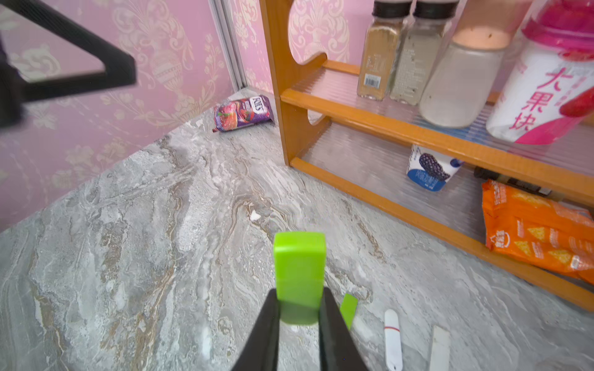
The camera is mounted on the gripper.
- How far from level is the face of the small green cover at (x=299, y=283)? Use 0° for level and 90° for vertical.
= 68 degrees
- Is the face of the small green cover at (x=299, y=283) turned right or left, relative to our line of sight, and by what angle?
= 6 degrees left
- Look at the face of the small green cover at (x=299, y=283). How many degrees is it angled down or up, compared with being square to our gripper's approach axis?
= 0 degrees
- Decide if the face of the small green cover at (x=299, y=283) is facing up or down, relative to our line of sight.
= down
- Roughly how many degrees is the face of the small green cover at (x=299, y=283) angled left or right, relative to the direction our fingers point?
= 4 degrees left
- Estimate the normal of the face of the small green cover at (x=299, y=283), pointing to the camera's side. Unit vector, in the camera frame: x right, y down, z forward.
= x=-0.07, y=0.46, z=-0.89
